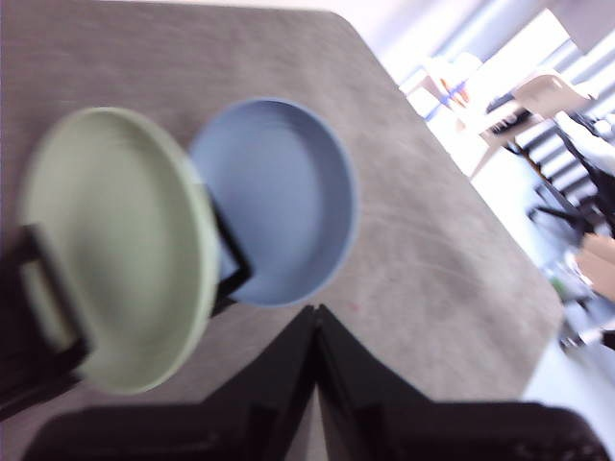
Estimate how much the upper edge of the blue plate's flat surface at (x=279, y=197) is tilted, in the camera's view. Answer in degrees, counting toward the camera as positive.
4

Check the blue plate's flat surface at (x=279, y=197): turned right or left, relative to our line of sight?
left

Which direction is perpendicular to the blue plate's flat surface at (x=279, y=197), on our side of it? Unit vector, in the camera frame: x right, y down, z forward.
x=-0.43, y=0.13, z=-0.89

